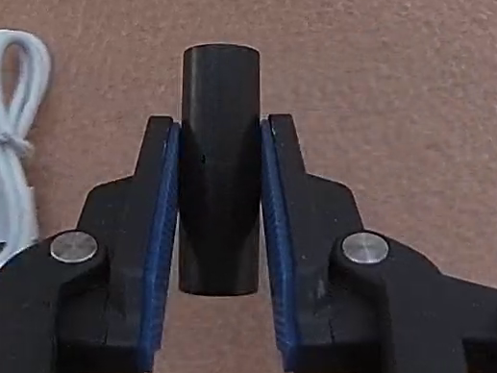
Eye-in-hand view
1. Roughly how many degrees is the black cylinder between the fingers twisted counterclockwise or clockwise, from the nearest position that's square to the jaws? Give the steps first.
Ends: upper (x=226, y=44); lower (x=214, y=295)
Axis, lower to upper (right, down, forward): [0.04, -1.00, -0.05]
Fingers: [-0.05, -0.57, 0.82]
Result: 3° clockwise.
